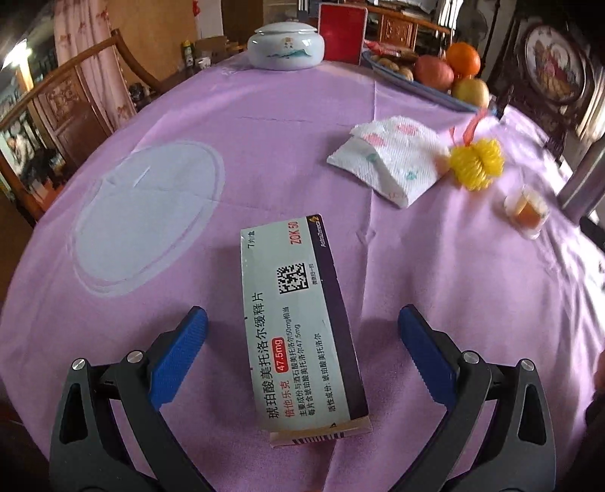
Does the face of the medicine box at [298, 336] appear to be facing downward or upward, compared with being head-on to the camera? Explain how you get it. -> Normal (right, down, forward): x=-0.05, y=-0.54, z=-0.84
Result: Up
